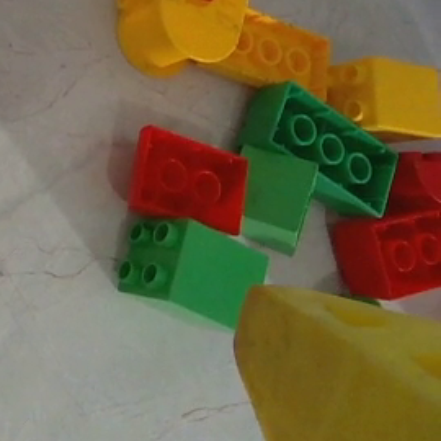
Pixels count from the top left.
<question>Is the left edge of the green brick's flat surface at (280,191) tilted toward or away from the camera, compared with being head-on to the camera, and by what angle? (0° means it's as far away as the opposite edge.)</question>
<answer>0°</answer>
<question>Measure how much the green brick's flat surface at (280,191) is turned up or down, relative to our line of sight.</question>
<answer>18° up</answer>
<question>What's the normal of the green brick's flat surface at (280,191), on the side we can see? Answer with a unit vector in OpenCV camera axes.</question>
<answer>x=-0.07, y=-0.28, z=-0.96</answer>
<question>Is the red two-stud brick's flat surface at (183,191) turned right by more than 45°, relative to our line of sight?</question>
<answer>No</answer>
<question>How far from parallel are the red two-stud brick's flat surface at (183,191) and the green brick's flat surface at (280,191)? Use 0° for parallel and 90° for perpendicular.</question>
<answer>44°</answer>
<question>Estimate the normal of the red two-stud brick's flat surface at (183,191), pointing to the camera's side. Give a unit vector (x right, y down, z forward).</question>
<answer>x=0.62, y=-0.05, z=-0.78</answer>
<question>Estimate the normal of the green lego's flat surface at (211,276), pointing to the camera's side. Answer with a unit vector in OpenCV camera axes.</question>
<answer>x=0.65, y=-0.03, z=-0.76</answer>
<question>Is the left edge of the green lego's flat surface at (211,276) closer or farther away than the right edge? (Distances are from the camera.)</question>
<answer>Closer</answer>
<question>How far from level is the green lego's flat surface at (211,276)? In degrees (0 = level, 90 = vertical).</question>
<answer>1°</answer>
